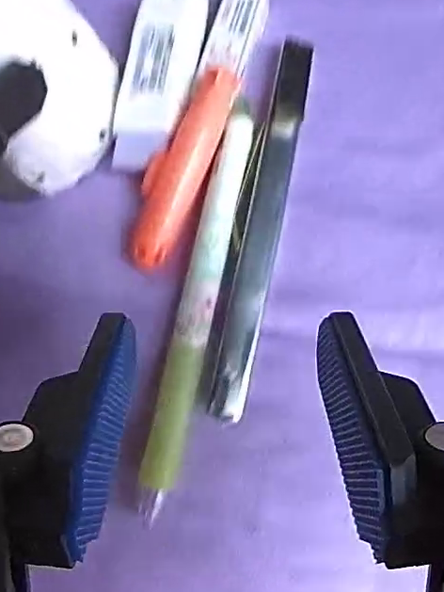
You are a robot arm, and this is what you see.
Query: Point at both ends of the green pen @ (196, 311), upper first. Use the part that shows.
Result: (244, 98) and (148, 522)
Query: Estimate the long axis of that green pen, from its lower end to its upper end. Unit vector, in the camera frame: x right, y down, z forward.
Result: [0.21, -0.97, 0.16]
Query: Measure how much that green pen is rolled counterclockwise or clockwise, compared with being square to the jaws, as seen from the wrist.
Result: 15° clockwise.
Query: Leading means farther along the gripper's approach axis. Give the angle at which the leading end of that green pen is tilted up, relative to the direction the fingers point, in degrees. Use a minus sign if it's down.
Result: 54
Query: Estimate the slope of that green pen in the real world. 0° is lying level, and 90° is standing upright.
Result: 2°.
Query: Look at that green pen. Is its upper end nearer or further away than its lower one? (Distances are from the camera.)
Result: Further away.
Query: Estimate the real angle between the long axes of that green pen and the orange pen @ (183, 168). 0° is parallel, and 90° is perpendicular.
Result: 14°.
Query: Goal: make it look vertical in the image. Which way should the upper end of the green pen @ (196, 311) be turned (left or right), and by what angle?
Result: Turn it 13° left.
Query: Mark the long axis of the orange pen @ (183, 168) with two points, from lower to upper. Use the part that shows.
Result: (140, 267) and (227, 68)
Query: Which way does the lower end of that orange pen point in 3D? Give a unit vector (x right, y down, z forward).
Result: [-0.38, 0.92, 0.02]
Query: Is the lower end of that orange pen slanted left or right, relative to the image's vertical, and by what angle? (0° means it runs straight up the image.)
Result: 23° left.
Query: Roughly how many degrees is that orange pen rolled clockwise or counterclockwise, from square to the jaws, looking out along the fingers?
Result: 24° clockwise.
